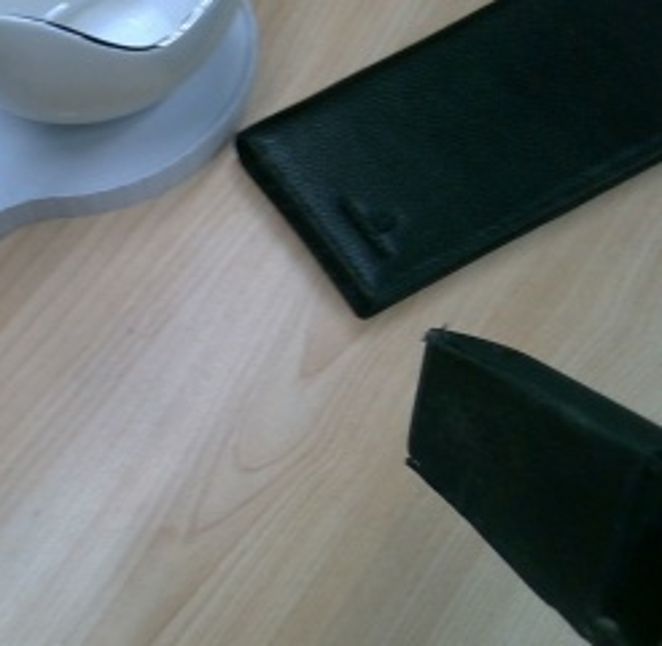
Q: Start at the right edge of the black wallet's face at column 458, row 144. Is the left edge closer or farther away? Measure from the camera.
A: closer
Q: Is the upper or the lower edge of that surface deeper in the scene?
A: upper
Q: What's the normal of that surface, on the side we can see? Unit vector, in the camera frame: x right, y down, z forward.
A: (0.21, -0.34, -0.92)
